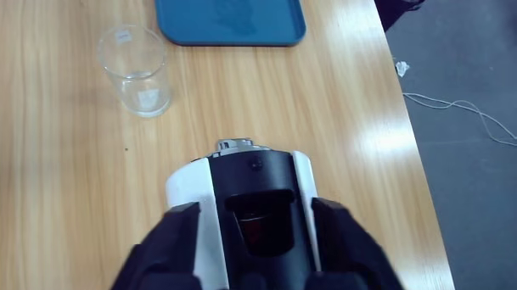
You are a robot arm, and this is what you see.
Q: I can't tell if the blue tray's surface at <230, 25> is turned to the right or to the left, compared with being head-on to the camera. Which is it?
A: Right.
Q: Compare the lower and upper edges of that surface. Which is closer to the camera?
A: Lower.
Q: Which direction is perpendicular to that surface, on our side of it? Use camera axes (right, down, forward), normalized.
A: x=0.22, y=-0.41, z=-0.89
